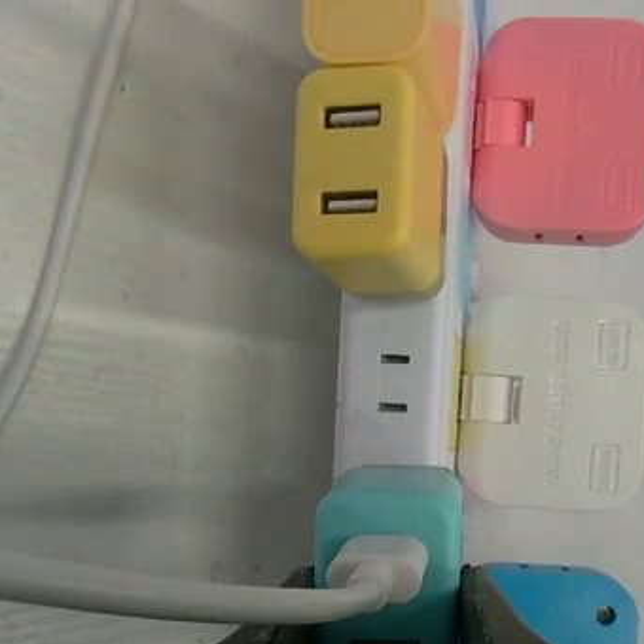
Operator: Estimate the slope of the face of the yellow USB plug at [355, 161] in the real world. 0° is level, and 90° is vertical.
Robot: 57°
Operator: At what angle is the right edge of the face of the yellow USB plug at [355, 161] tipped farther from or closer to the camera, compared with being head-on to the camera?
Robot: 12° closer
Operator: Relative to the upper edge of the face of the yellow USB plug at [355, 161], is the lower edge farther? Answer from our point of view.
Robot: no
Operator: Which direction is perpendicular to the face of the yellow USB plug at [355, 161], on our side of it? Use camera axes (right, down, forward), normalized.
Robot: x=-0.24, y=-0.13, z=-0.96
